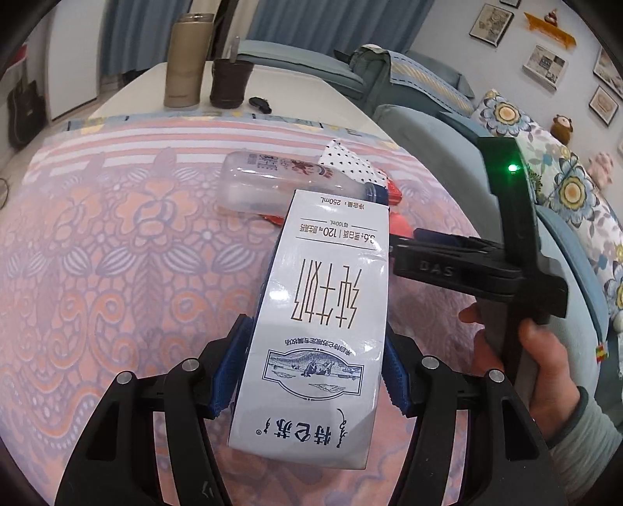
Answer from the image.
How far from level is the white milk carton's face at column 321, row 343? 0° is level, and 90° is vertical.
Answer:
17 degrees
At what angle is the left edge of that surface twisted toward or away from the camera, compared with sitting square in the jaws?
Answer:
1 degree toward
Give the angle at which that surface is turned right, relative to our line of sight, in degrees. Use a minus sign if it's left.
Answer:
5
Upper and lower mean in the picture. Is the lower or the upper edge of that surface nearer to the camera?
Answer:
Lower
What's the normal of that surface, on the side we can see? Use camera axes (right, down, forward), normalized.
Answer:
[0.04, -0.53, -0.85]
